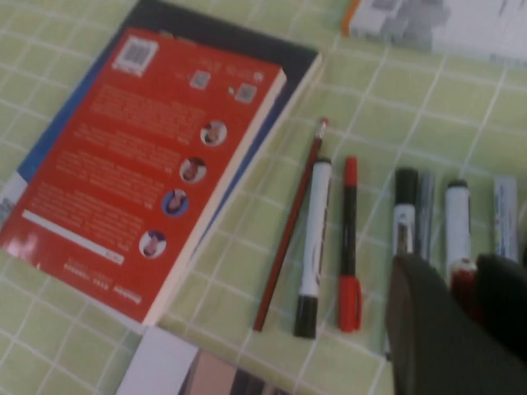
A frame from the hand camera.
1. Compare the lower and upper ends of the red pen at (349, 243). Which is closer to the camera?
Lower
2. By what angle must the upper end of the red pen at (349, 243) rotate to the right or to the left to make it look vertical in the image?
0 degrees
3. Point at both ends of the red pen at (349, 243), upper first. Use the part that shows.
(350, 157) and (349, 332)
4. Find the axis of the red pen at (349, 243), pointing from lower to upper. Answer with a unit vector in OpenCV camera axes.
[0.06, -0.94, 0.34]
